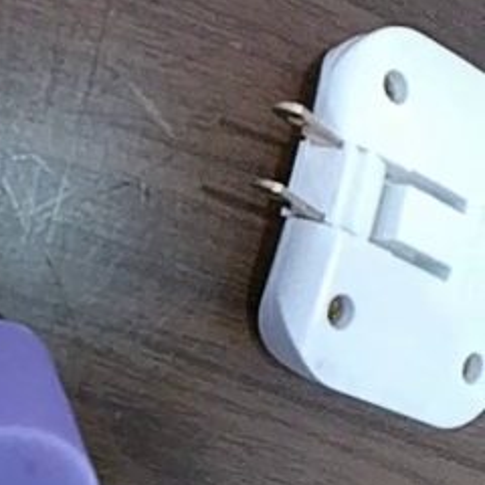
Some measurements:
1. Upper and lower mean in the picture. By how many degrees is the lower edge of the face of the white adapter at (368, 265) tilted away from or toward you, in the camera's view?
5 degrees away
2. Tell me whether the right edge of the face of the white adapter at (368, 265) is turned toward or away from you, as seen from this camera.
away
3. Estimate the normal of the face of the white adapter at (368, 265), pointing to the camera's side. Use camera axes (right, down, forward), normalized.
x=0.39, y=0.03, z=-0.92
